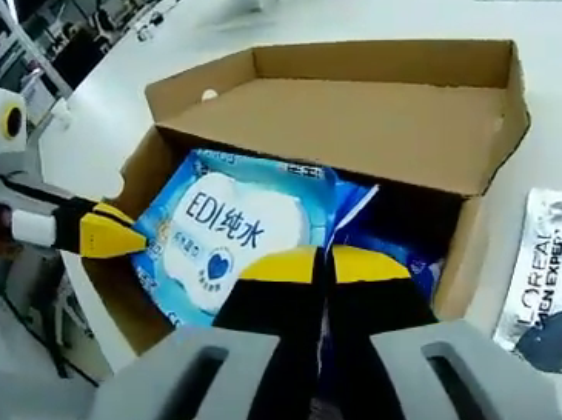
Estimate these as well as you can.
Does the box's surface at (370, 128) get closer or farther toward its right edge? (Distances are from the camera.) closer
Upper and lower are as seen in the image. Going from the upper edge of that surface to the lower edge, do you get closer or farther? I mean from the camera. closer
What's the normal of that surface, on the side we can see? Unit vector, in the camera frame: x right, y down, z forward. x=-0.21, y=-0.79, z=-0.57
